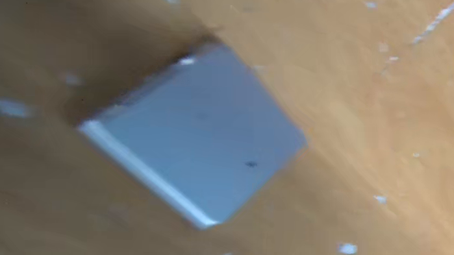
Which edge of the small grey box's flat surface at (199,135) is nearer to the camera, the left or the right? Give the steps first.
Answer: Normal (right, down, forward): x=0.40, y=-0.25, z=-0.88
Result: The left edge
